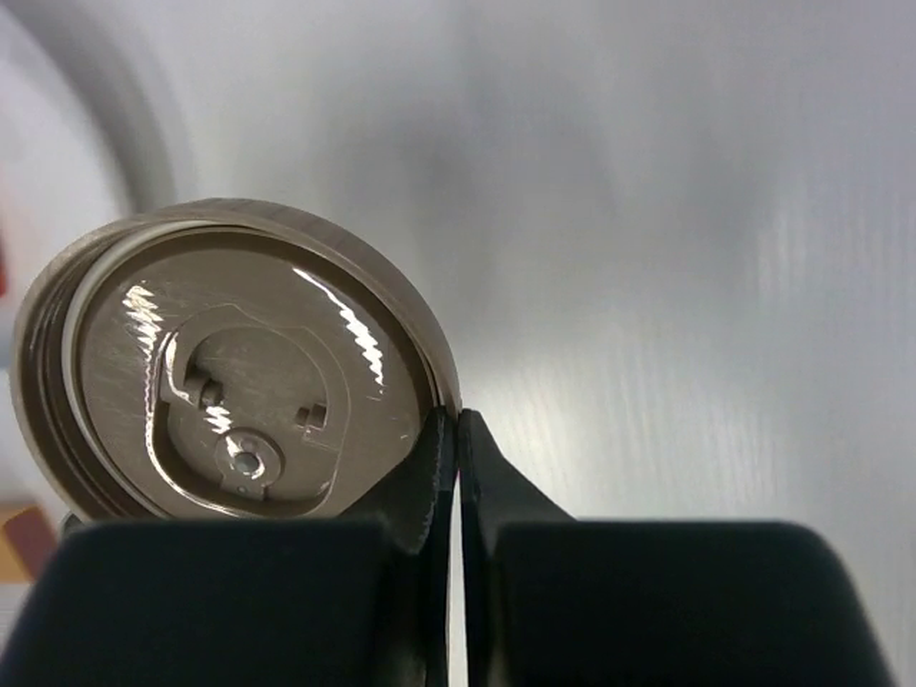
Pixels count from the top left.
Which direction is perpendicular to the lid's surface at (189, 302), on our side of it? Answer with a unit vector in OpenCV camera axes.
[-0.10, 0.38, -0.92]
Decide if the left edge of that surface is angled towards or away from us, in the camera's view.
Away from us.
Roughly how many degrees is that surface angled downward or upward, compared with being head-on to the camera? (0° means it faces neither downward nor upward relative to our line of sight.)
22 deg downward.
